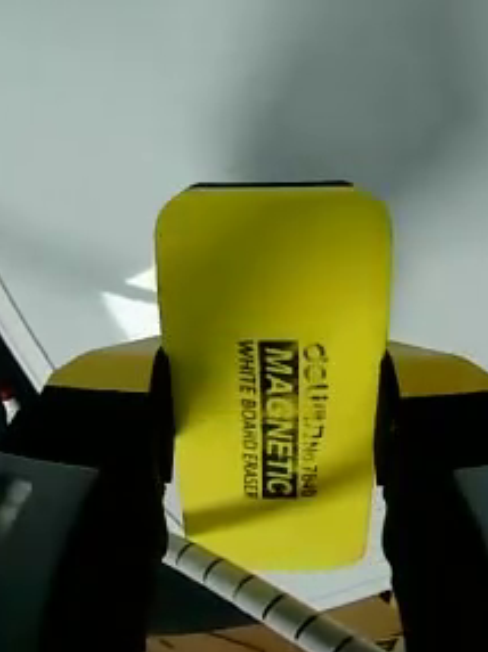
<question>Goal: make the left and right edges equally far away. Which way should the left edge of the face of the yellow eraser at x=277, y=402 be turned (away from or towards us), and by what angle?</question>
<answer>turn it towards us by 1 degree</answer>
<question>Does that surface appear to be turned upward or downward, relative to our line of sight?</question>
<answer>down</answer>
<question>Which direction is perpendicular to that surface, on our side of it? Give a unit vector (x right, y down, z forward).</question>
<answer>x=-0.08, y=0.33, z=-0.94</answer>
